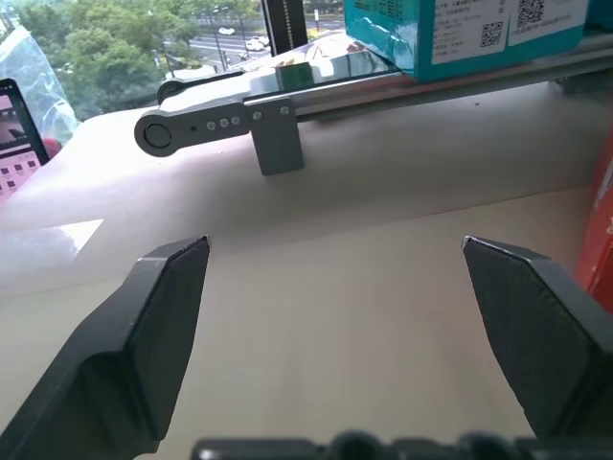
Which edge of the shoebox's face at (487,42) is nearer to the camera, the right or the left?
the left edge
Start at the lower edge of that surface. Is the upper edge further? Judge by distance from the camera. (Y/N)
N
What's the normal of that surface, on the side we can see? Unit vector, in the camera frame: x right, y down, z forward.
(0.16, 0.52, -0.84)
